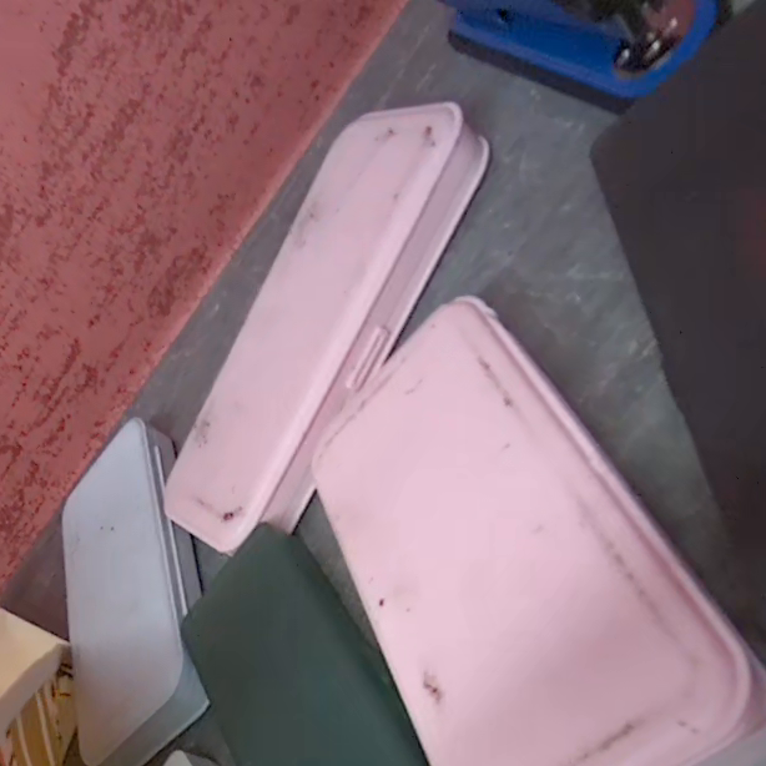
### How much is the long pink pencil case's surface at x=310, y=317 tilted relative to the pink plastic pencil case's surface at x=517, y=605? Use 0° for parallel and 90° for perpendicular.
2 degrees.

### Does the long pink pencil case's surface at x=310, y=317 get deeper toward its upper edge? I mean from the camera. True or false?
True.

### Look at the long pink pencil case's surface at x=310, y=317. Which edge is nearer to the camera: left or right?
Right.

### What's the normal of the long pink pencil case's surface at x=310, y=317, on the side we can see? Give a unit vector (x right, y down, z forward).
x=-0.60, y=-0.50, z=-0.62

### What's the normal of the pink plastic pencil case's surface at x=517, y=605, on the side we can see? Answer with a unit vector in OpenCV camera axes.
x=-0.60, y=-0.53, z=-0.60

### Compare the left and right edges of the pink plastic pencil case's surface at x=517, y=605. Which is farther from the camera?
Left.

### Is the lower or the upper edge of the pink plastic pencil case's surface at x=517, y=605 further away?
Upper.

